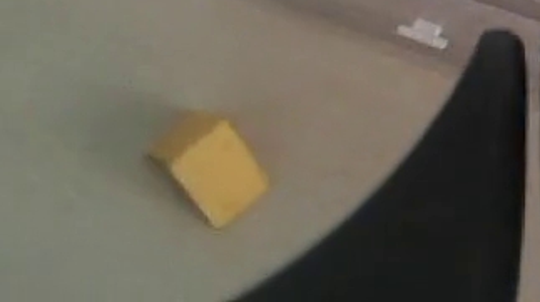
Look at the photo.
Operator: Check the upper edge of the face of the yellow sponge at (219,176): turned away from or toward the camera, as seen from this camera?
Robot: Toward
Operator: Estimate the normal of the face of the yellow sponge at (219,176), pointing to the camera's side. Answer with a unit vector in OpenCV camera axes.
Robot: (0.48, 0.40, -0.78)
